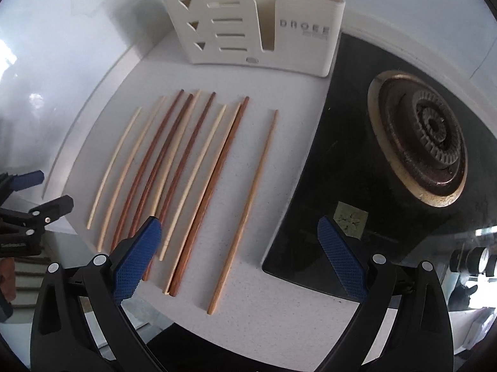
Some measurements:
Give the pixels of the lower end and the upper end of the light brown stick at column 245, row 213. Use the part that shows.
column 210, row 314 and column 278, row 110
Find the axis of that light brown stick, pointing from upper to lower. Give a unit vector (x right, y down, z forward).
(-0.31, 0.94, -0.14)
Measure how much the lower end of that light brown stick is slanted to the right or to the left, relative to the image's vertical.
left by 18°
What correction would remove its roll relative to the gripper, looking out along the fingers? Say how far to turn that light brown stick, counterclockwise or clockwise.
turn it CCW by 20°
